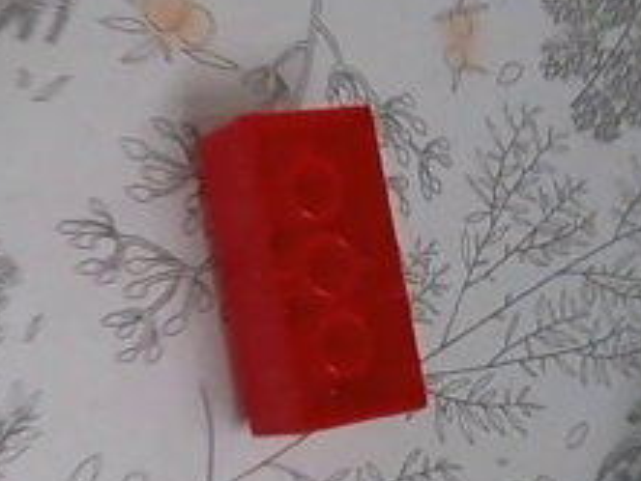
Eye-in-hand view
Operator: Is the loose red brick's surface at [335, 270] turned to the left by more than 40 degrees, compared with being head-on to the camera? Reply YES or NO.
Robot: NO
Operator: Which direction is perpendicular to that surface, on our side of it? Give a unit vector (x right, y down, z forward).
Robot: [0.45, -0.16, -0.88]
